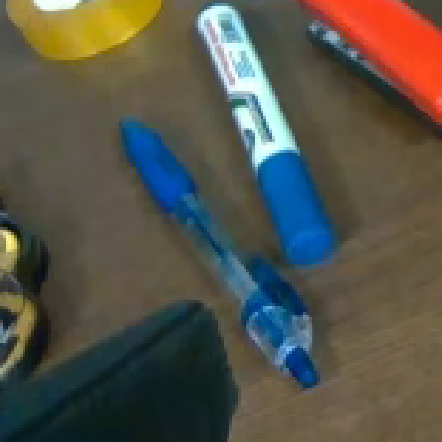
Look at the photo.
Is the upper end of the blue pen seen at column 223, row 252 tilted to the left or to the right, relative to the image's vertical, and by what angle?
to the left by 38 degrees
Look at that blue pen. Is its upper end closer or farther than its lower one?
farther
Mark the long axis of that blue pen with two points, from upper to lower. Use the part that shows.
column 120, row 121 and column 322, row 378
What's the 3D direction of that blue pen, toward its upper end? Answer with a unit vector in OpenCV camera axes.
x=-0.42, y=-0.55, z=0.72
